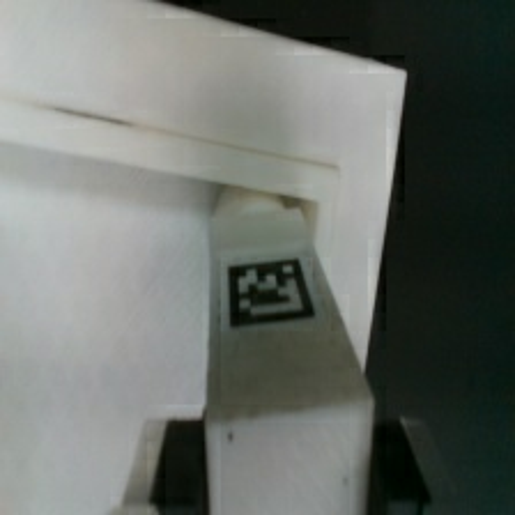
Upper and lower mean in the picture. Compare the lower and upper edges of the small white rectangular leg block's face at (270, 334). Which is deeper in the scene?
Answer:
The upper edge
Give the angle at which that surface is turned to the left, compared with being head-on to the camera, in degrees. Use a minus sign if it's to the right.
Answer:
1
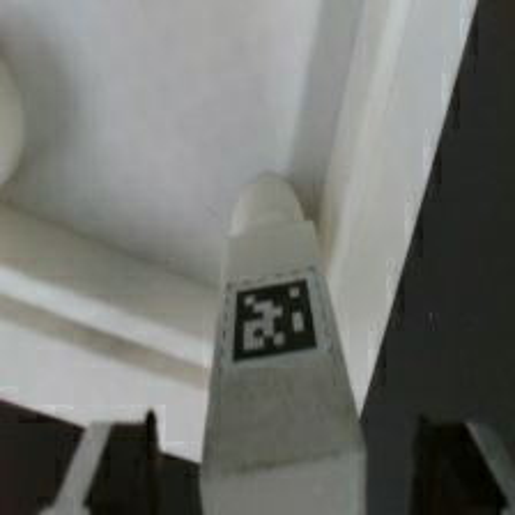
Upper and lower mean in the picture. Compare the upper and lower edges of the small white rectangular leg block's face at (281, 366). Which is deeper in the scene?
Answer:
The upper edge
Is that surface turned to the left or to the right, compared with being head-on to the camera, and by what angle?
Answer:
8 degrees to the left
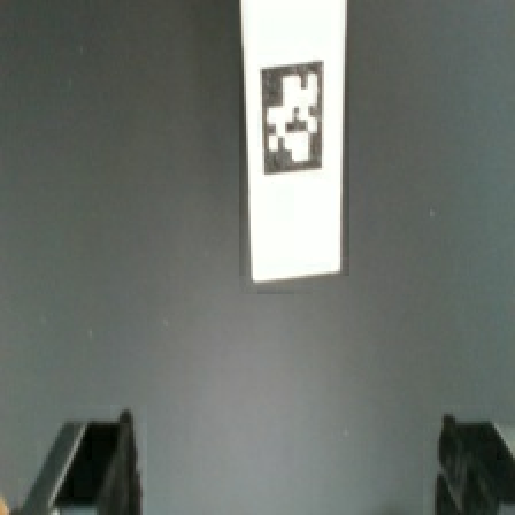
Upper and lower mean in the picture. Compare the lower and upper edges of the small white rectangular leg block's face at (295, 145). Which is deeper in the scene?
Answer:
The lower edge
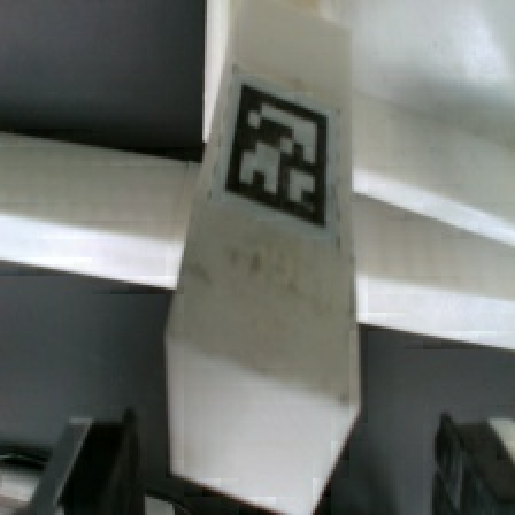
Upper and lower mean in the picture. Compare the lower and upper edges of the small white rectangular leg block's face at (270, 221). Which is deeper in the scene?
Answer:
The upper edge
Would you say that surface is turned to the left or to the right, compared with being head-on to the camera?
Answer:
To the right
